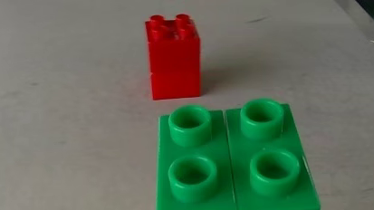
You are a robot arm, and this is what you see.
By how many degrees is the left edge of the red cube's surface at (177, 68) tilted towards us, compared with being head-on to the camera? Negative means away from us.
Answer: 1
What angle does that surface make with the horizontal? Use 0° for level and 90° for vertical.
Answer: 83°
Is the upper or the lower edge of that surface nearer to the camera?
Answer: the upper edge
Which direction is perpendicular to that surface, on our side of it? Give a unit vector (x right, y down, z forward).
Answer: [0.04, 0.42, -0.91]
